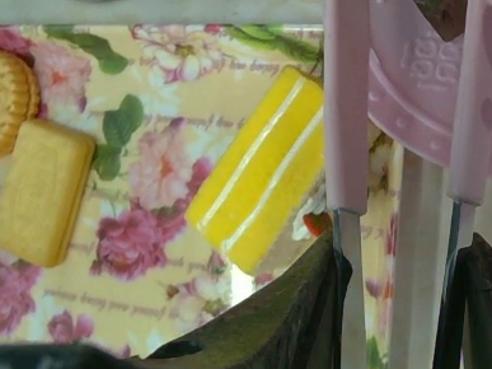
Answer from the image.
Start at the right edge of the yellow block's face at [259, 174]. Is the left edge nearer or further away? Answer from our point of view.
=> Further away
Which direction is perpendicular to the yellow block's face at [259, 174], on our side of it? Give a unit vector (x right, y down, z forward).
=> [-0.52, -0.03, -0.85]
